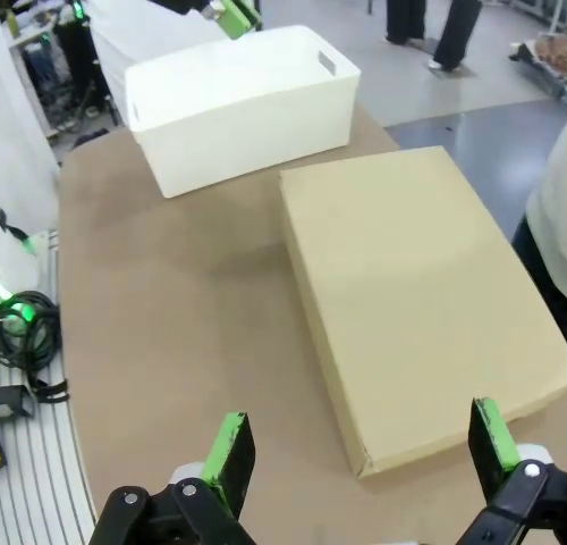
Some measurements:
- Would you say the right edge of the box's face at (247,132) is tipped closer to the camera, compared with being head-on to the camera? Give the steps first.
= Normal (right, down, forward): [0.36, 0.79, -0.49]
Result: Nope.
